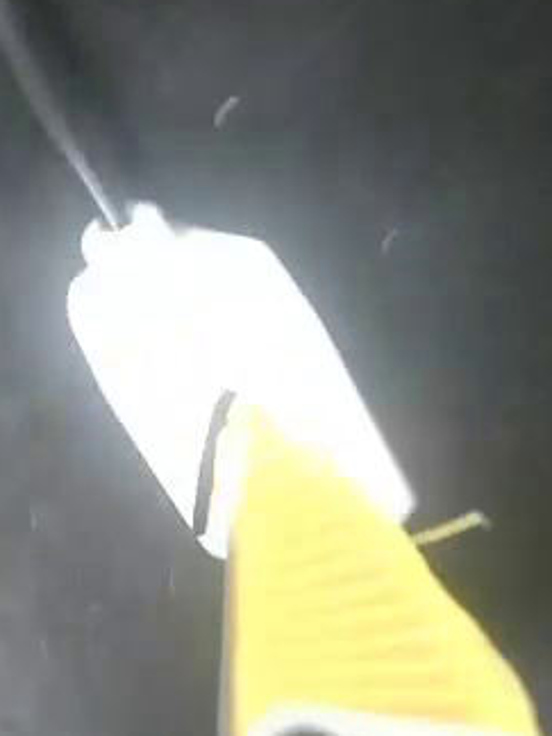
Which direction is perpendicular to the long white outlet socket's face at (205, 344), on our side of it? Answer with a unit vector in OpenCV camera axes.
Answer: (0.24, 0.55, -0.80)
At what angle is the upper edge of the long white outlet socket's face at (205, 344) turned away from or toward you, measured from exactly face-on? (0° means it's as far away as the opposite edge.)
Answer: 33° toward.
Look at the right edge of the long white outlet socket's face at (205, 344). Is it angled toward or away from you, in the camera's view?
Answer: Away.
